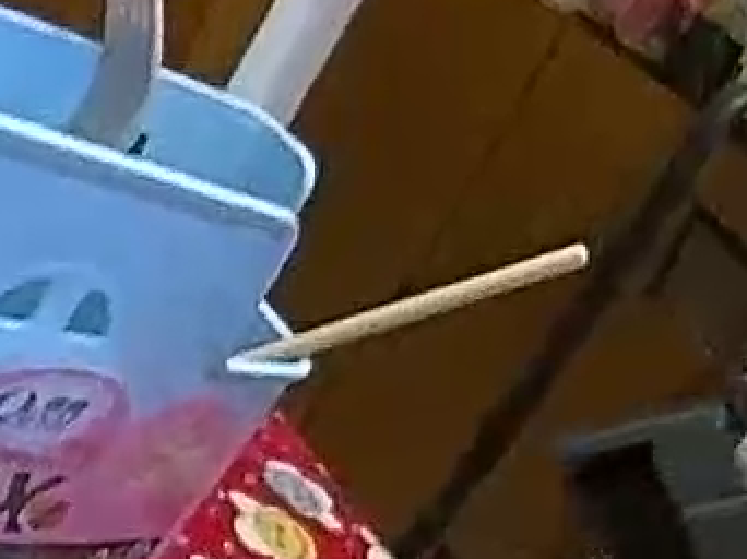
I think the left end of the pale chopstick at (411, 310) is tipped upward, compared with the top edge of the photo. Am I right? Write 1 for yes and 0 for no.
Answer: 0
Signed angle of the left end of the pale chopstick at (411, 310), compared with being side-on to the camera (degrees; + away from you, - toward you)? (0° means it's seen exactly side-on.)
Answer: 3
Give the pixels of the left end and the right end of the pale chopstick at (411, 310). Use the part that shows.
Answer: (231, 367) and (588, 252)
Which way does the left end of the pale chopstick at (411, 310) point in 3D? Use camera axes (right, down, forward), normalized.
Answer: (-0.95, 0.31, 0.08)
